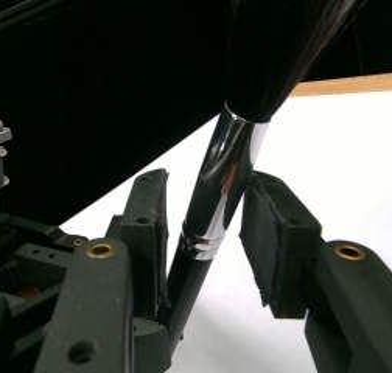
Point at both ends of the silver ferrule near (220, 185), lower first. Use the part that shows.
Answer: (192, 257) and (248, 112)
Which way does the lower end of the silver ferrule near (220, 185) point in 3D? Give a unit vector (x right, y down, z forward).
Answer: (-0.29, 0.83, 0.48)
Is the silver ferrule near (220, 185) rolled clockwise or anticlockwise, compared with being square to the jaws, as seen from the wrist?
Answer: Clockwise
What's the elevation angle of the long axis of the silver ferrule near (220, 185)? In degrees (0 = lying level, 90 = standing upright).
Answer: 49°
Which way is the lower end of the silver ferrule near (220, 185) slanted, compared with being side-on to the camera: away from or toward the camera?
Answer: Away
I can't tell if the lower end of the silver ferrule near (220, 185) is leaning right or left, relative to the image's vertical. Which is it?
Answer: Left
